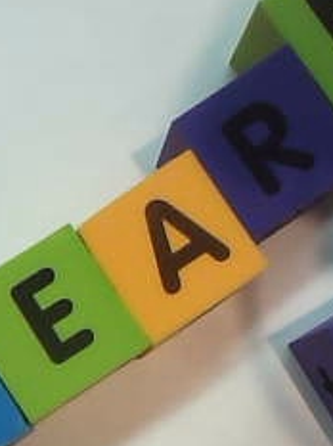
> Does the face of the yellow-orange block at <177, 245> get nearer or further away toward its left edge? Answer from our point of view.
nearer
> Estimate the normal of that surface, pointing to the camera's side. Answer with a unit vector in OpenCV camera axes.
[0.16, -0.22, -0.96]
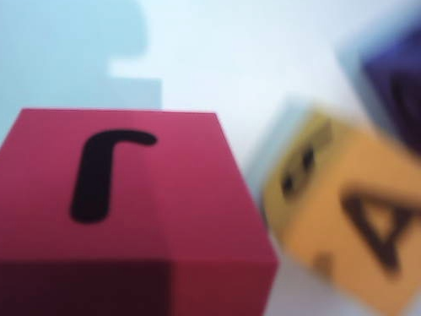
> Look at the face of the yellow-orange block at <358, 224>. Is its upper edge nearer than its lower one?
yes
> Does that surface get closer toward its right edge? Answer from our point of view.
no
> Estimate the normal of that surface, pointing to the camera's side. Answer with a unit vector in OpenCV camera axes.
[0.08, 0.27, -0.96]
